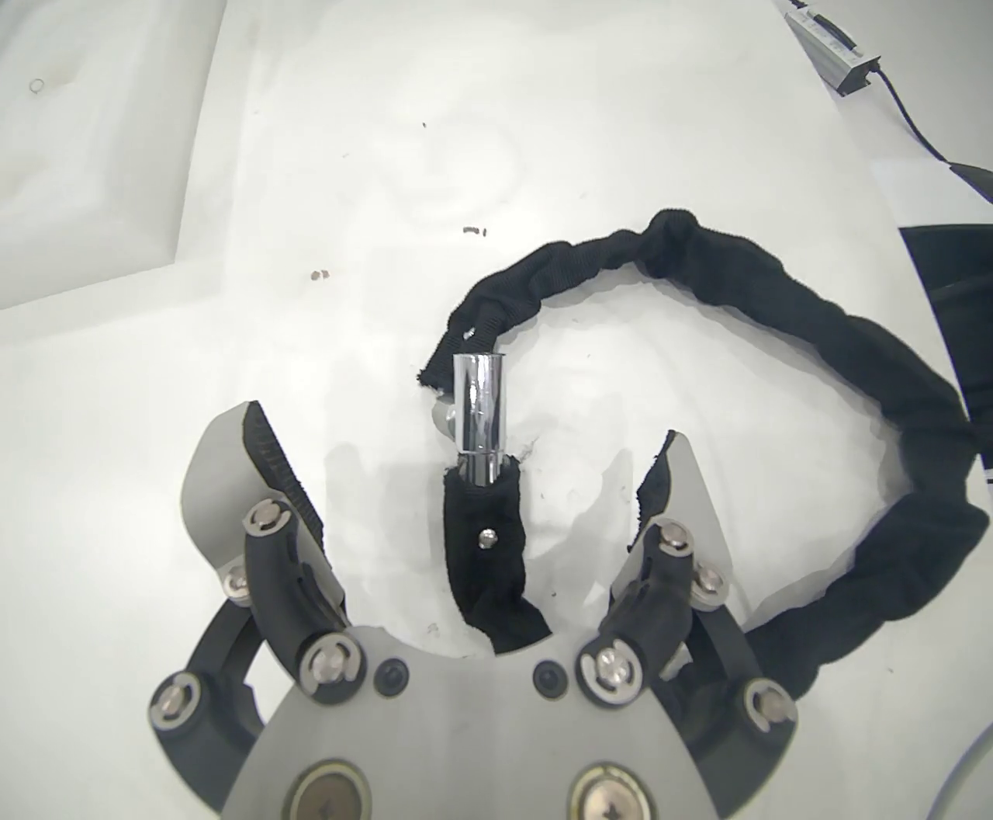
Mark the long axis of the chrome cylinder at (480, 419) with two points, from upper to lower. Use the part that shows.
(475, 353) and (484, 486)
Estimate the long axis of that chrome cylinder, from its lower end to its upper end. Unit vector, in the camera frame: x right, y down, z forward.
(-0.06, -0.98, -0.19)
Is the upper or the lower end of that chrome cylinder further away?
the lower end
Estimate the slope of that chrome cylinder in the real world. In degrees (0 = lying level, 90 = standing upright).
25°
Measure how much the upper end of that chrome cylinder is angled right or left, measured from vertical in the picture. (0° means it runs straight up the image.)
4° left
